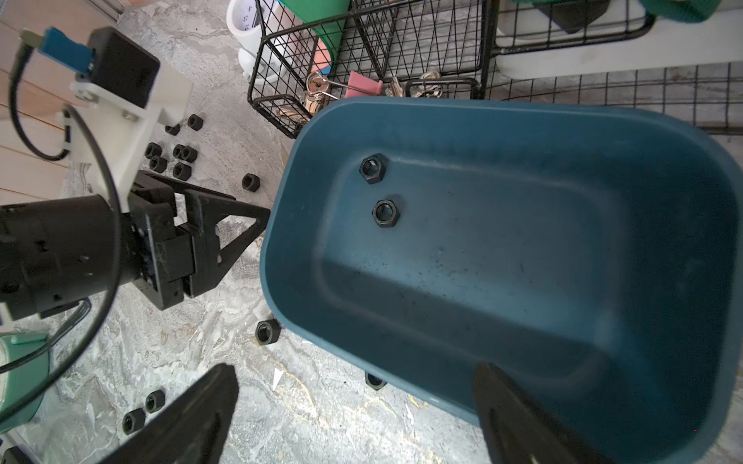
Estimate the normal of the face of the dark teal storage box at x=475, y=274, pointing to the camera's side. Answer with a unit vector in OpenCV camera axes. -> [-0.30, -0.20, -0.93]
